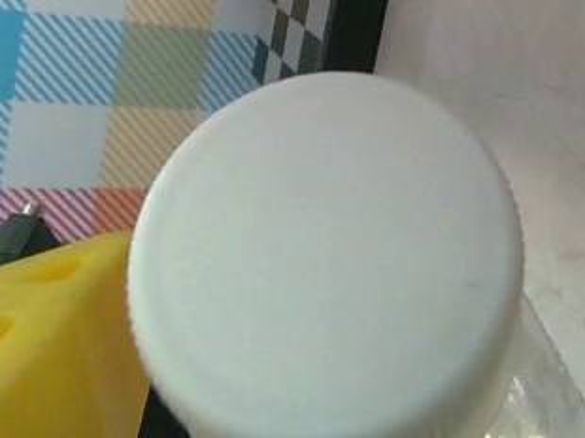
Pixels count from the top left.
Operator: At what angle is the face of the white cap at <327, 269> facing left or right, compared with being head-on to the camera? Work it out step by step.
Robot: Normal (right, down, forward): [-0.17, -0.45, -0.88]
Result: Left by 8 degrees.
